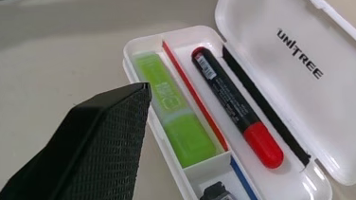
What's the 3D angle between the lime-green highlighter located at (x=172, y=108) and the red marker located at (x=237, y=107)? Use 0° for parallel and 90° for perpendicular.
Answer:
1°
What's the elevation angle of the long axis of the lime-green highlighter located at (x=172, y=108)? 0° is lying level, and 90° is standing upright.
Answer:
0°
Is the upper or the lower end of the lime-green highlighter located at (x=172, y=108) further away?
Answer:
The upper end
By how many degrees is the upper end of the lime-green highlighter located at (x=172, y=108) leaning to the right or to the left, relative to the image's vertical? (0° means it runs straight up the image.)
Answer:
27° to the left
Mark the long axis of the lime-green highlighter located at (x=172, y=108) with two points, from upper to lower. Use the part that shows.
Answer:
(x=144, y=53) and (x=201, y=163)
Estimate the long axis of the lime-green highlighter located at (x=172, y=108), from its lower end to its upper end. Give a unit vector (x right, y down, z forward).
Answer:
[-0.37, -0.68, 0.64]
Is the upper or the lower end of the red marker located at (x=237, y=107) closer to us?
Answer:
The lower end
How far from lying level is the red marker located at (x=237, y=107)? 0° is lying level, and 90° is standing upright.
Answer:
1°
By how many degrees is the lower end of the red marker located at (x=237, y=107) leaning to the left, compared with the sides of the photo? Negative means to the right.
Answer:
-34
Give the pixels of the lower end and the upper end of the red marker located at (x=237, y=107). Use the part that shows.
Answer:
(x=278, y=167) and (x=196, y=48)
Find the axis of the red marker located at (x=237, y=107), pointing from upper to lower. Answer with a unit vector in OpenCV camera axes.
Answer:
[0.38, 0.69, -0.62]
